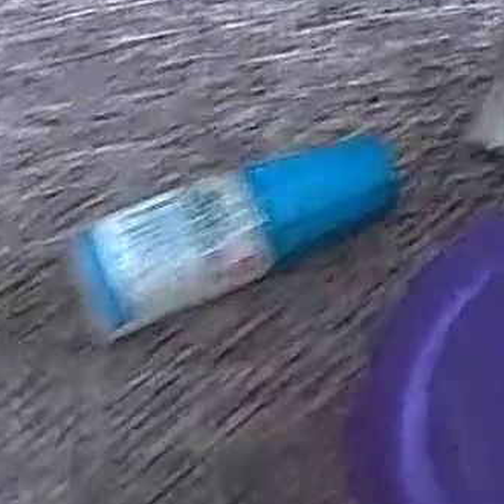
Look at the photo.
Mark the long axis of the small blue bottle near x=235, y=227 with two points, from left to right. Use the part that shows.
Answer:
x=78, y=294 and x=395, y=166
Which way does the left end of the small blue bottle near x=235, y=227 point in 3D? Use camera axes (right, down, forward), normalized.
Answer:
[-0.90, 0.36, -0.26]
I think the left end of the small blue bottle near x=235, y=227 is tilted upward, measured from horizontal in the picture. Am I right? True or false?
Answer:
false
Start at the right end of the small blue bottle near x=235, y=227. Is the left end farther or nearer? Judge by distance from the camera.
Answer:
nearer
